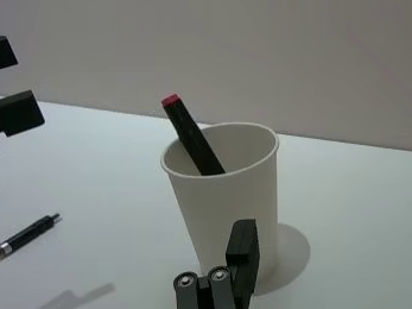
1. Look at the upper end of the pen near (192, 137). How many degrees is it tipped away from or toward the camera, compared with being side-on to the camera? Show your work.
Ends: upper (167, 96); lower (216, 177)
Axis, lower to upper (right, down, forward): x=-0.51, y=-0.86, z=-0.07
Result: 2° toward the camera.
